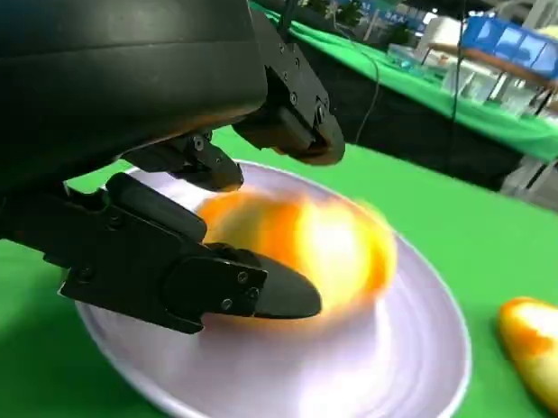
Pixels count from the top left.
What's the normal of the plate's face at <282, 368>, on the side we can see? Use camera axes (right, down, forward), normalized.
(0.31, -0.82, -0.49)

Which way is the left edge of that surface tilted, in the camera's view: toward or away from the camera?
Toward

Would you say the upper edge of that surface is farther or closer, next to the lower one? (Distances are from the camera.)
Farther

